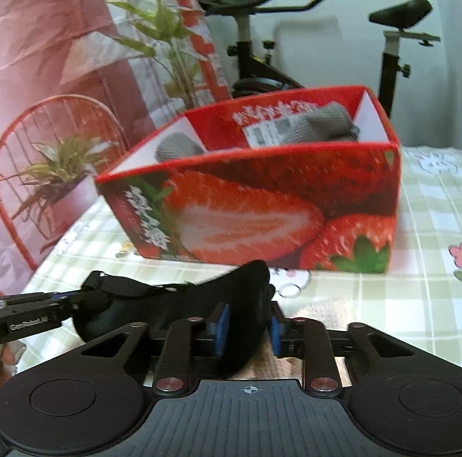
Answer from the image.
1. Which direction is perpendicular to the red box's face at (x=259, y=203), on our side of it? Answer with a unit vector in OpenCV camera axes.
(-0.35, 0.66, -0.67)
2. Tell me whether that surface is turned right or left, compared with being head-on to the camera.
Left
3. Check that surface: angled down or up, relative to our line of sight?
Down
